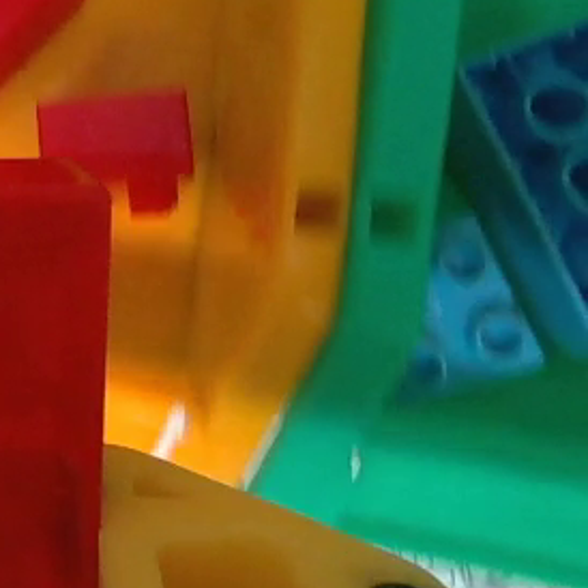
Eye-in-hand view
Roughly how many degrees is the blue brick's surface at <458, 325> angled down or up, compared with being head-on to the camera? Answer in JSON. {"direction": "none", "degrees": 0}
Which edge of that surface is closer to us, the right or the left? Left.
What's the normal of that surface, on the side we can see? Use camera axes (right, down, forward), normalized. x=0.28, y=-0.03, z=-0.96
